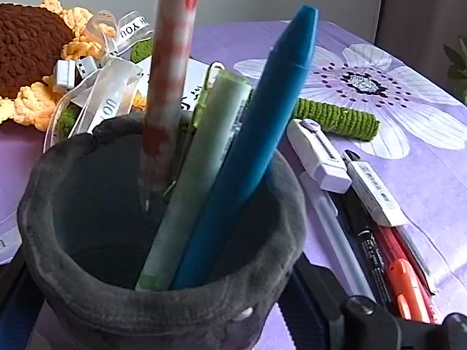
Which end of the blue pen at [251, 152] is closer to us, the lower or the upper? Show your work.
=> Ends: lower [180, 292]; upper [311, 7]
Axis, upper to lower (right, down, forward): x=-0.37, y=0.81, z=0.45
Result: the upper end
